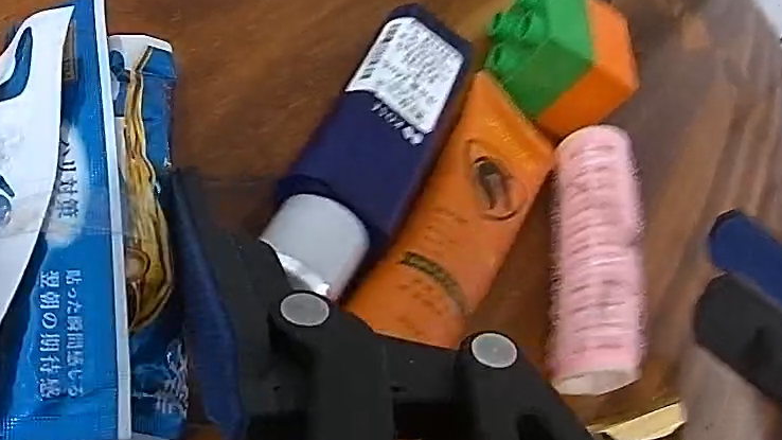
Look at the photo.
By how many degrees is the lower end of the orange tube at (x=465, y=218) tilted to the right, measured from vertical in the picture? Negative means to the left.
-27
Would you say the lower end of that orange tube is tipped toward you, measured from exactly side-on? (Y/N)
Y
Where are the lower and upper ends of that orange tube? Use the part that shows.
(x=395, y=341) and (x=523, y=90)
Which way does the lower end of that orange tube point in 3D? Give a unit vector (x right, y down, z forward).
x=-0.41, y=0.61, z=-0.68
